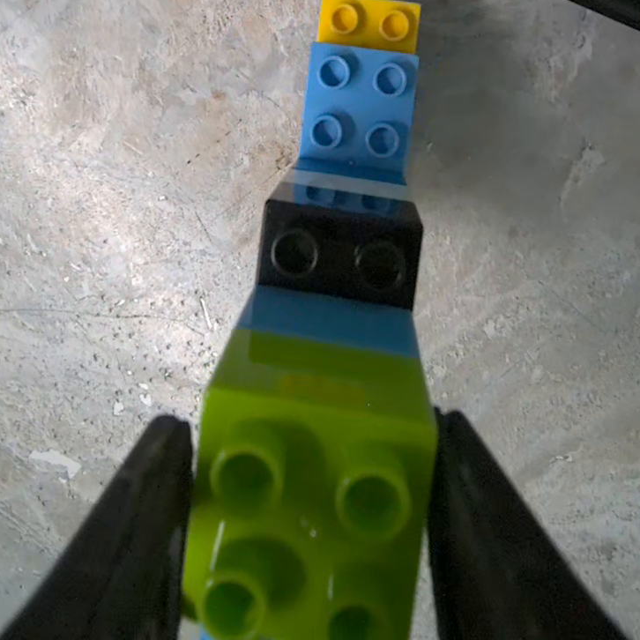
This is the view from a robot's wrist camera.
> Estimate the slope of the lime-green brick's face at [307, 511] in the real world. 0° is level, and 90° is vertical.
9 deg
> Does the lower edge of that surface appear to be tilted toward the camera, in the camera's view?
no
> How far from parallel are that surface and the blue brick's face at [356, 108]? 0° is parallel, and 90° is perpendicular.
10 deg
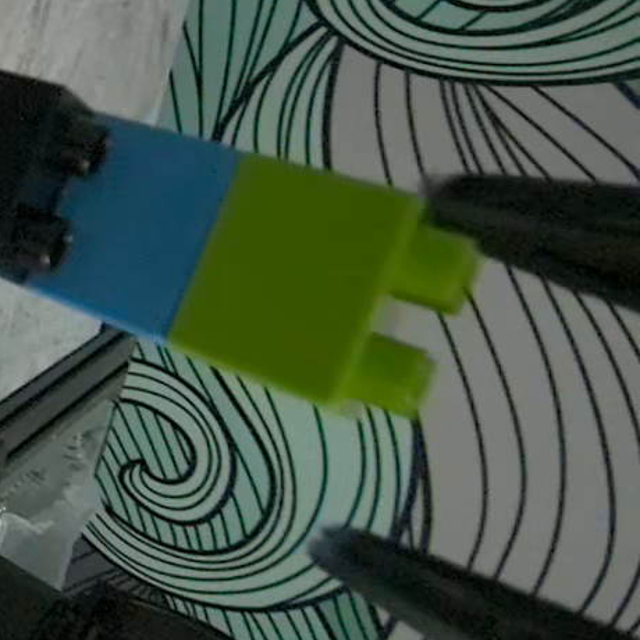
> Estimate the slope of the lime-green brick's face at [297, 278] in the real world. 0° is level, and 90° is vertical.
85 deg
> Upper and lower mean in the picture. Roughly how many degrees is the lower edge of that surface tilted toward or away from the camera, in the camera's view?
toward the camera by 8 deg
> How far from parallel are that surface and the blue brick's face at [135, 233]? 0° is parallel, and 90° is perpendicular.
9 deg
